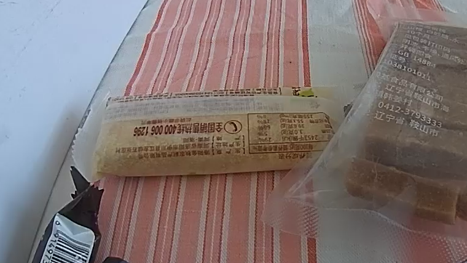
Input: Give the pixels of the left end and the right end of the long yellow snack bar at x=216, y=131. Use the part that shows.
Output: x=92, y=140 and x=342, y=124
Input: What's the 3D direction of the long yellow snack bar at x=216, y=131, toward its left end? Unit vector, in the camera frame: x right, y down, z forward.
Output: (-1.00, 0.06, 0.02)
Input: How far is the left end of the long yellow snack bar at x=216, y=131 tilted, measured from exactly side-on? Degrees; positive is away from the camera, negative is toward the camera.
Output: 4
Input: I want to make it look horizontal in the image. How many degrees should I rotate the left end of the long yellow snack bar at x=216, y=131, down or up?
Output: Turn it up by 4 degrees
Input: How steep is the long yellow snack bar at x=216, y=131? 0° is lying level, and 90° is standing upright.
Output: 5 degrees
